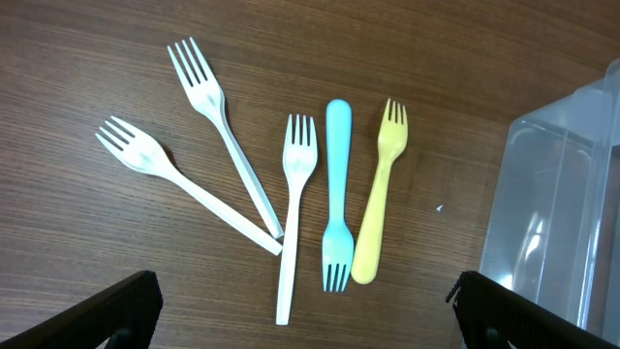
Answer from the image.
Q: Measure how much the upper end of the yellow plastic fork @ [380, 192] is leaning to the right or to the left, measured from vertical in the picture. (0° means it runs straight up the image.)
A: right by 12°
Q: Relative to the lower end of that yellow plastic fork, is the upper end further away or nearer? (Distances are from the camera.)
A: further away
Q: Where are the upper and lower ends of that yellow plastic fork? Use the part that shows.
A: [399, 100] and [360, 283]
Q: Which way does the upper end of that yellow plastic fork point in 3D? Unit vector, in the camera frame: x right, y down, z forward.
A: (0.24, -0.96, 0.14)
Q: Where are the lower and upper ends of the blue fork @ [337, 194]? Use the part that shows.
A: [337, 291] and [337, 100]
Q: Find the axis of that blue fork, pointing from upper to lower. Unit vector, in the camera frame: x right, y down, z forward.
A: (-0.02, 0.99, -0.17)
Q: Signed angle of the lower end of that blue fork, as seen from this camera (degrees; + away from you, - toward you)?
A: -7
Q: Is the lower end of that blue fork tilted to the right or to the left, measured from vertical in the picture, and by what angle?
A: 0°
